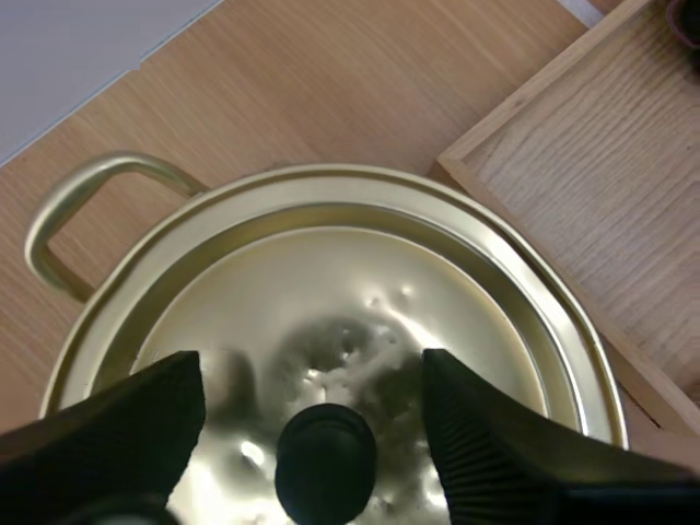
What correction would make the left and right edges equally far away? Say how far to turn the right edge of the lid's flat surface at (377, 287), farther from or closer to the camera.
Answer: Turn it 4 degrees closer to the camera
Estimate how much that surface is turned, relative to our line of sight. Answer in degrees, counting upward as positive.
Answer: 9
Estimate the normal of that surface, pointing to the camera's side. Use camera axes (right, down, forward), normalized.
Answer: x=0.01, y=-0.21, z=-0.98
